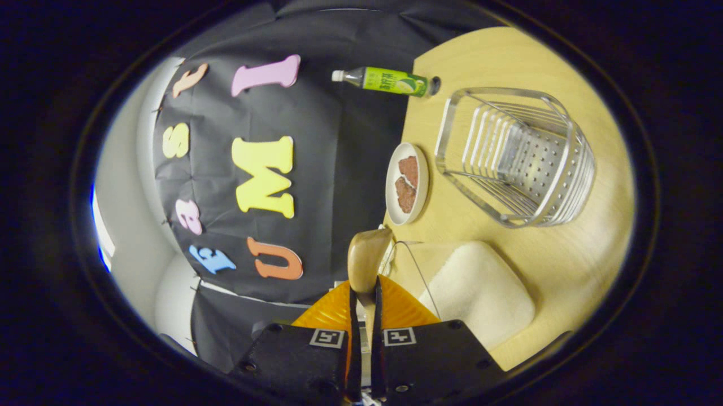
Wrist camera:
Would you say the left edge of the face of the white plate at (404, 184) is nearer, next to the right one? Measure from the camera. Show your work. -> Normal (right, down, forward): x=-0.98, y=-0.01, z=-0.22
Result: no
